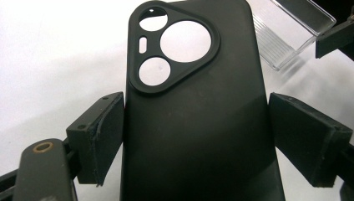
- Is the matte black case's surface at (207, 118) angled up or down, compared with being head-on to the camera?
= up
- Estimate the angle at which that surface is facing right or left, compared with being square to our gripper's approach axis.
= left by 4°
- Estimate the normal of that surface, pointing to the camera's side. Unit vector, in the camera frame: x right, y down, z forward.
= [-0.05, -0.25, -0.97]
